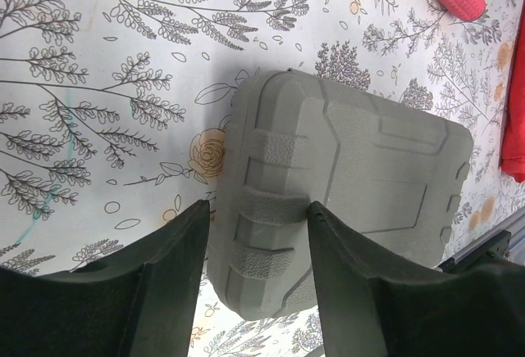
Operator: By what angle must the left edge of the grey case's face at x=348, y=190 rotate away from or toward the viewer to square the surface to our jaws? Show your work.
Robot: Normal (right, down, forward): x=0.57, y=0.27, z=-0.78
Line between the fingertips: x=1.00, y=0.00, z=0.00
Result: Turn it 34° away from the viewer.
